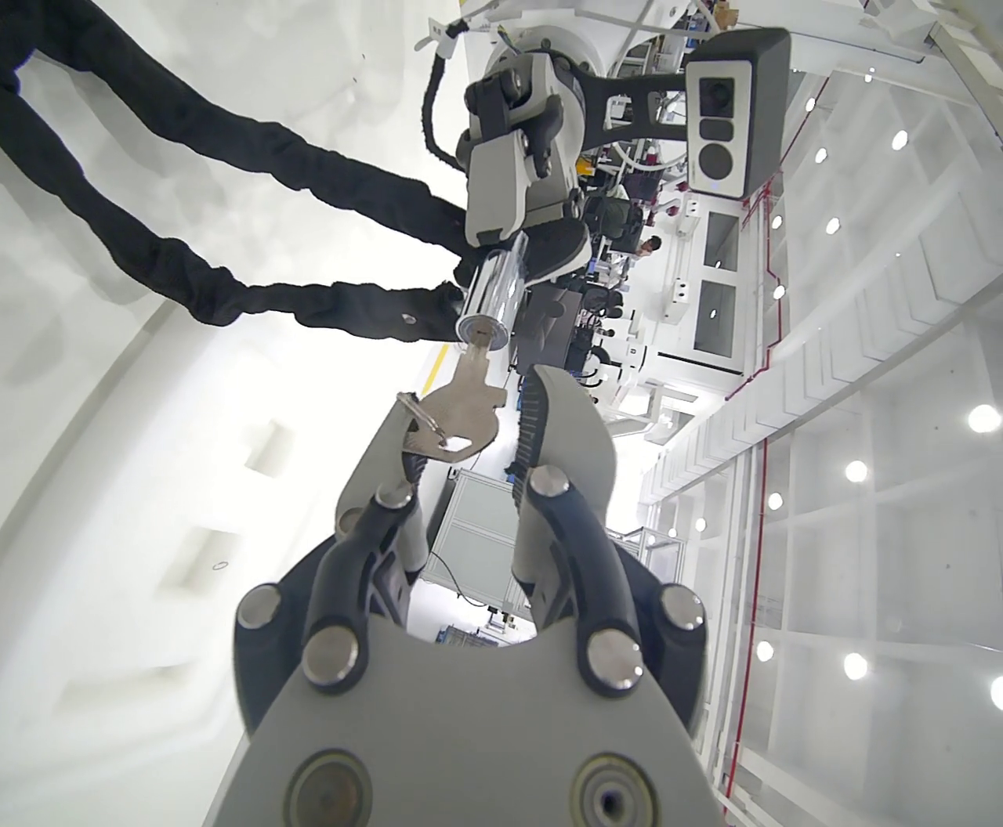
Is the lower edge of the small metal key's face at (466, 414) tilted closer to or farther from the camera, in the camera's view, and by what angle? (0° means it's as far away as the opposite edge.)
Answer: 33° closer
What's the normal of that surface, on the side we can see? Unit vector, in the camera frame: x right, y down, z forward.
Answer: x=0.09, y=-0.54, z=-0.83
